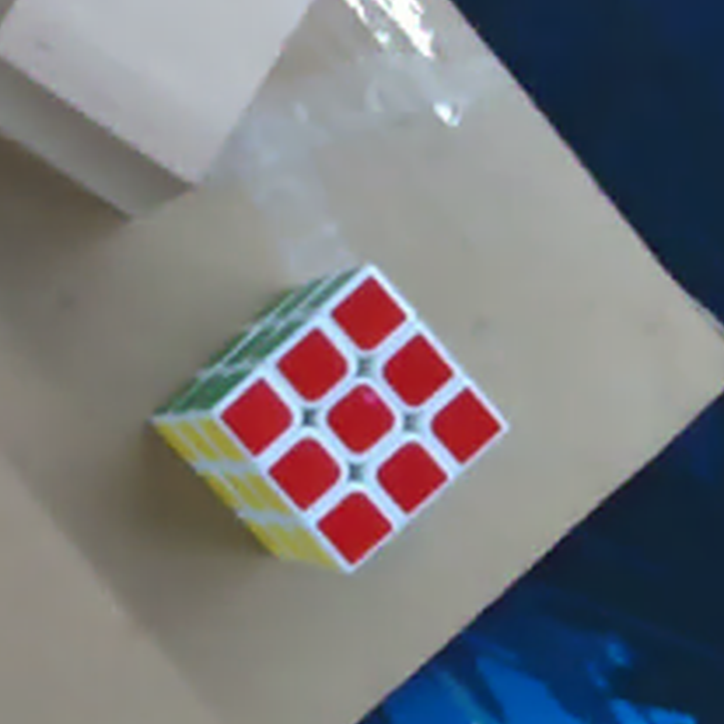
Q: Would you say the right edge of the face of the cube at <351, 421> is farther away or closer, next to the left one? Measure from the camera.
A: Farther away.
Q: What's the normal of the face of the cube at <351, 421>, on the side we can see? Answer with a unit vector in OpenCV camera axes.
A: [0.37, -0.05, -0.93]
